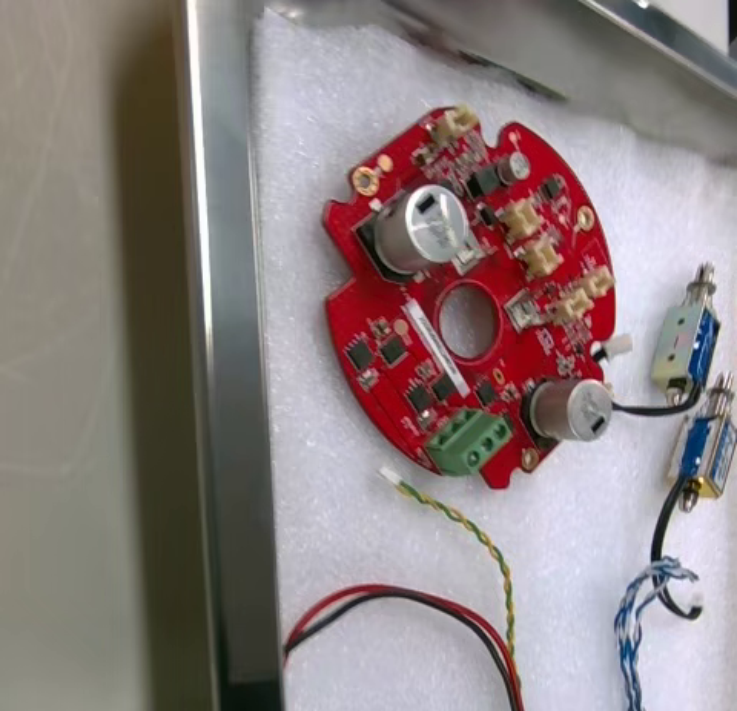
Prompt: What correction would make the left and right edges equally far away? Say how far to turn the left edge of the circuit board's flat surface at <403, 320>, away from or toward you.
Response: turn it 33 degrees away from me

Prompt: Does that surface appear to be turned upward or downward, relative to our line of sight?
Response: up

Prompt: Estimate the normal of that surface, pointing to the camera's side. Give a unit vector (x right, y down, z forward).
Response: [0.49, -0.13, -0.86]

